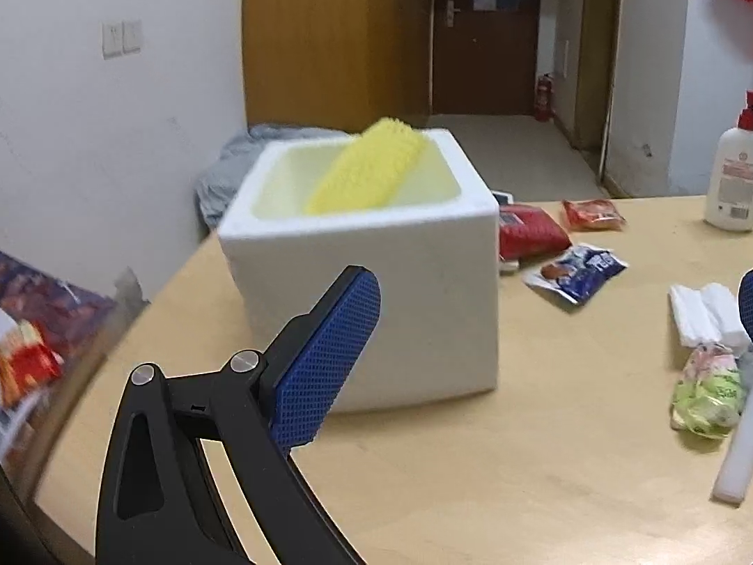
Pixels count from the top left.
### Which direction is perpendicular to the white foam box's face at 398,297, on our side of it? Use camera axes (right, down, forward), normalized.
(0.05, 0.57, -0.82)

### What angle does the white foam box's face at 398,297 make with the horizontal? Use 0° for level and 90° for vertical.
89 degrees

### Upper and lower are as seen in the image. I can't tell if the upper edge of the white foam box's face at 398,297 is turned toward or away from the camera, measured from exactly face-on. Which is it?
toward

